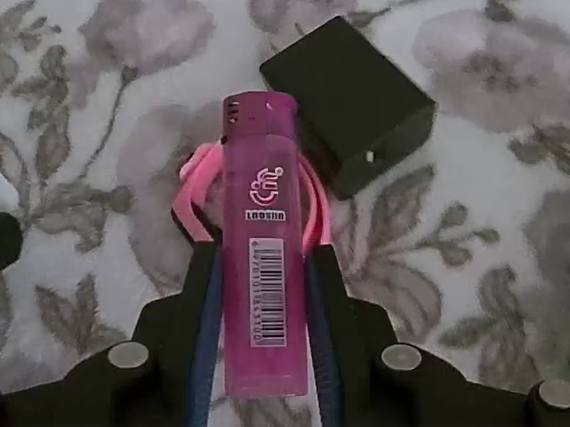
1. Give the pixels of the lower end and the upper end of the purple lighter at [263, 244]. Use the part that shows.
[267, 397] and [259, 91]
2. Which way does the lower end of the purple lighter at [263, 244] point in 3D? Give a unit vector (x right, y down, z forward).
x=0.04, y=0.99, z=-0.17
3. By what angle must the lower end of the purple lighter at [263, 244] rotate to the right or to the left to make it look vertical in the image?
turn it 1° left
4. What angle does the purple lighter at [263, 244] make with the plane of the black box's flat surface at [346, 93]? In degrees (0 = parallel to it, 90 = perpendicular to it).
10°
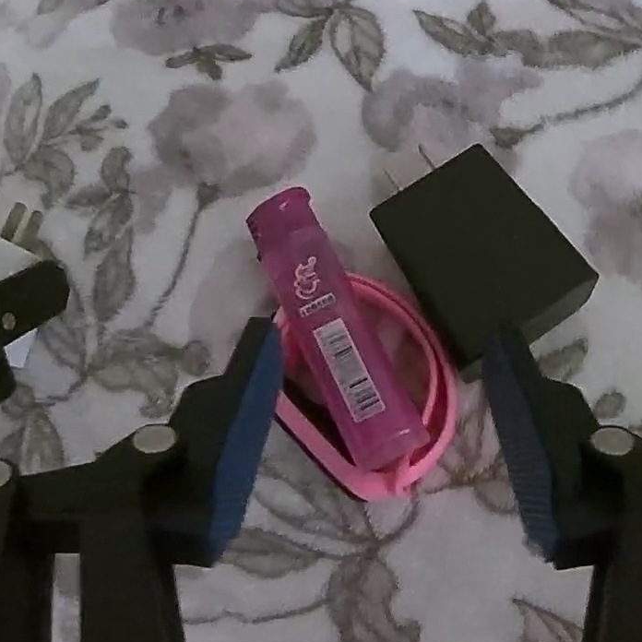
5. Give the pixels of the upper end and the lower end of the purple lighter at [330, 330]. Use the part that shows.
[269, 197] and [396, 461]
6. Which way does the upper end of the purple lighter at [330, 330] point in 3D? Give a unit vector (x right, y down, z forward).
x=-0.40, y=-0.86, z=0.32
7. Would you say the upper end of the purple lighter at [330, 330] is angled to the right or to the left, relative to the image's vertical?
left
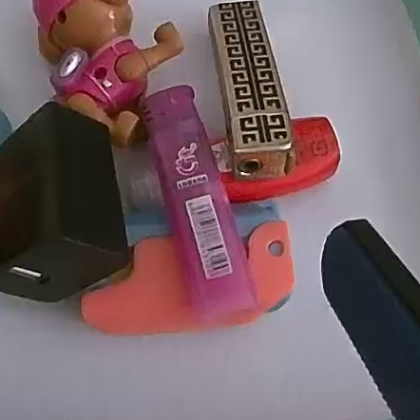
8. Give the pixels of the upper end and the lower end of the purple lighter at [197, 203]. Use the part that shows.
[165, 89] and [228, 317]
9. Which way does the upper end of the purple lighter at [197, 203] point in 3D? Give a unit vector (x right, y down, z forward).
x=-0.27, y=-0.94, z=0.23
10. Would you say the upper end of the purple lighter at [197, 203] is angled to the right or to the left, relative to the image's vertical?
left
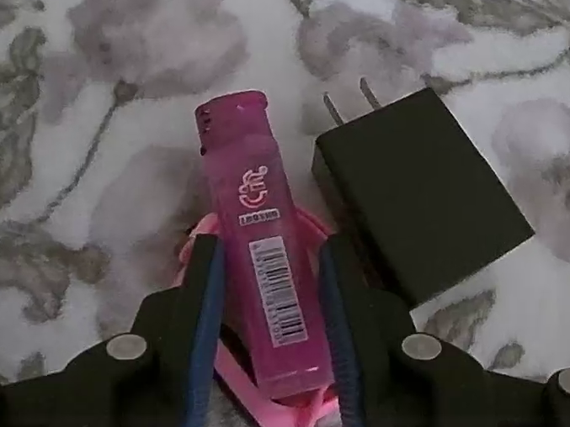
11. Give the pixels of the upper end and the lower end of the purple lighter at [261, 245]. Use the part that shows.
[231, 93] and [293, 396]
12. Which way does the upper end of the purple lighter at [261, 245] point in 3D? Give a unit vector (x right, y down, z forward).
x=-0.21, y=-0.95, z=0.22
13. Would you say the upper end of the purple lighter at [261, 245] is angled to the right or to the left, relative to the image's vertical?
left
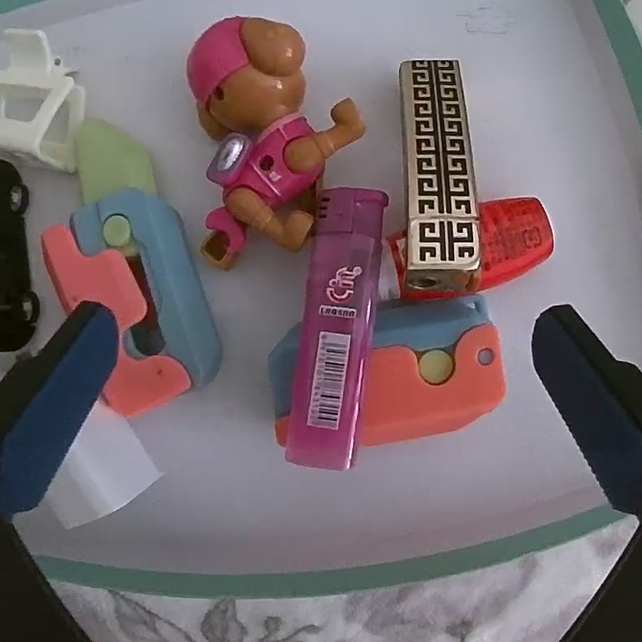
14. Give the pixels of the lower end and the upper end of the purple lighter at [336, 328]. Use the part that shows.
[318, 467] and [353, 187]
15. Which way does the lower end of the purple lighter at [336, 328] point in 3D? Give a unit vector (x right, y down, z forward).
x=-0.12, y=0.99, z=0.01
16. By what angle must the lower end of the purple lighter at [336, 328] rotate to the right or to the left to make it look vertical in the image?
turn it 7° right
